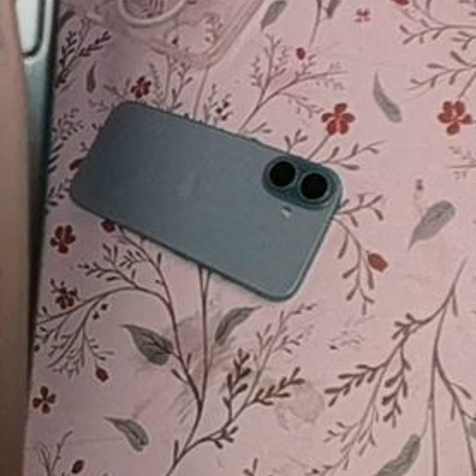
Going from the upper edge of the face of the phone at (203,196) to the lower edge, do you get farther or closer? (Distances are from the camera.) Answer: Closer
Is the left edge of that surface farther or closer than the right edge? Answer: Farther
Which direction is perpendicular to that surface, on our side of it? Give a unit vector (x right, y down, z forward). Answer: x=-0.24, y=-0.31, z=-0.92
